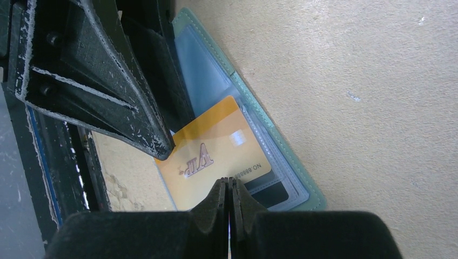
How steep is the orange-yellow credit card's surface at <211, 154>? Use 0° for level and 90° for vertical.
2°

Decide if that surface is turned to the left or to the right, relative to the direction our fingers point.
Left

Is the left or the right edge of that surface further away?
Left

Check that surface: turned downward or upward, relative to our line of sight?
Down

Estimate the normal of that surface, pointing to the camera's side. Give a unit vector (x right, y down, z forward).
(-0.42, 0.08, -0.90)

